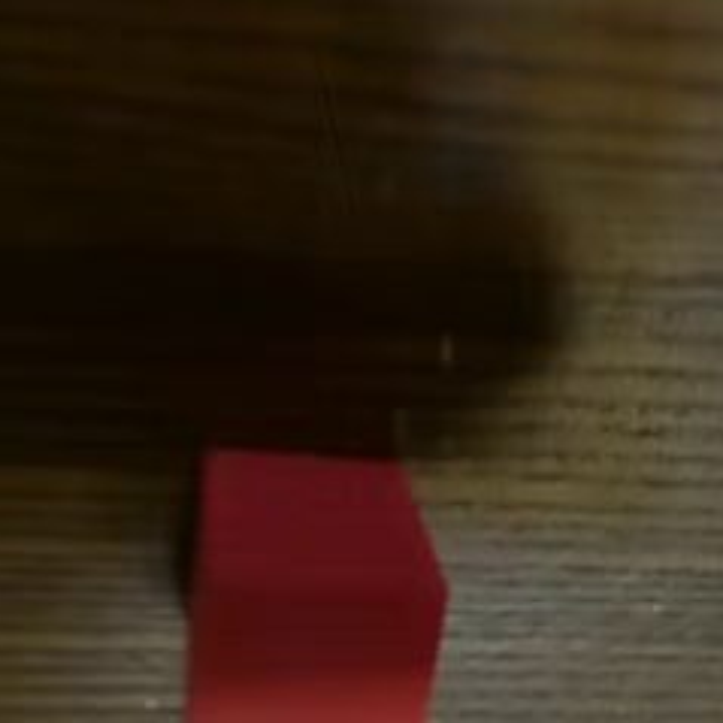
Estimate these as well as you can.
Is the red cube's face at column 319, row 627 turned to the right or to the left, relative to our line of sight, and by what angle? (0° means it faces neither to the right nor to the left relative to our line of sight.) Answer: Right by 5°.
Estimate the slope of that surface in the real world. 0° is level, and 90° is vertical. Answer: 3°.
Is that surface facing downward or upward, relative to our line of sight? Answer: Down.
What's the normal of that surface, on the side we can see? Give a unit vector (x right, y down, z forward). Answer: x=0.11, y=0.29, z=-0.95
